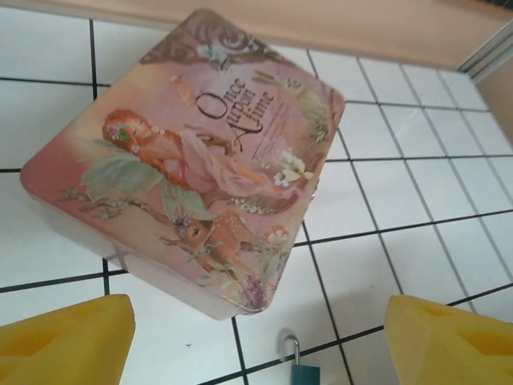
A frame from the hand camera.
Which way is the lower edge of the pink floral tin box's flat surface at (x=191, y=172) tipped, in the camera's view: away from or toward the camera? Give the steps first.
Normal (right, down, forward): [0.35, -0.42, -0.83]
Result: Toward the camera.
